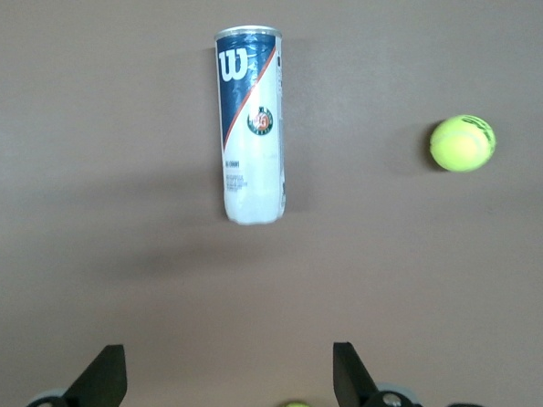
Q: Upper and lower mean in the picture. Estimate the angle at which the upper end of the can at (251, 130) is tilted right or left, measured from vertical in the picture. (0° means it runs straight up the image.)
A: Left by 2 deg.
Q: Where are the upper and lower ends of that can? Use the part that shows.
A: (247, 25) and (255, 223)
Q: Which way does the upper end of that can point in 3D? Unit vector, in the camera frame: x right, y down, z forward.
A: x=-0.03, y=-0.97, z=-0.24
